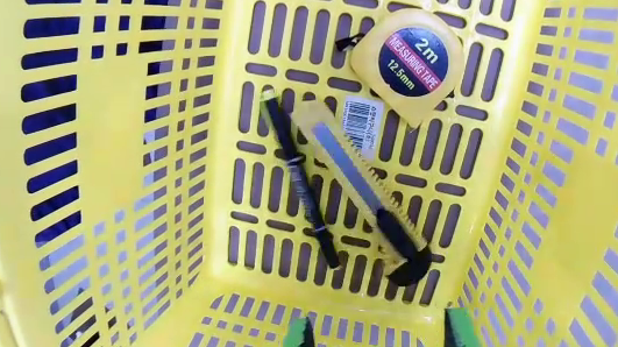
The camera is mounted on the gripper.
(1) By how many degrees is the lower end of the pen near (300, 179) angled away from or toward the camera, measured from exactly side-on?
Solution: Away from the camera by 14 degrees.
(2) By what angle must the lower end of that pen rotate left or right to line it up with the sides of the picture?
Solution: Turn it left by 21 degrees.
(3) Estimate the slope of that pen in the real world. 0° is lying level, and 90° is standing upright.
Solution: 1 degree.
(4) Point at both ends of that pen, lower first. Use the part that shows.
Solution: (334, 268) and (268, 89)
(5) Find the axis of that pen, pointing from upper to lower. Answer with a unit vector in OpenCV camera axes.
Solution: (0.34, 0.92, 0.22)
